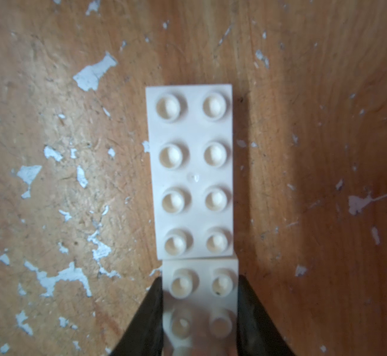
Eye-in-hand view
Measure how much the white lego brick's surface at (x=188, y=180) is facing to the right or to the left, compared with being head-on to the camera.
To the right by 3°
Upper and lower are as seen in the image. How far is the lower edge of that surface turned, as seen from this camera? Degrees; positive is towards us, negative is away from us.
-10
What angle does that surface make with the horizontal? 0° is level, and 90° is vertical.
4°
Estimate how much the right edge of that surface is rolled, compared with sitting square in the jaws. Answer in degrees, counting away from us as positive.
7
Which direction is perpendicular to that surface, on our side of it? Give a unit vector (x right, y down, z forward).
x=0.07, y=0.16, z=-0.98
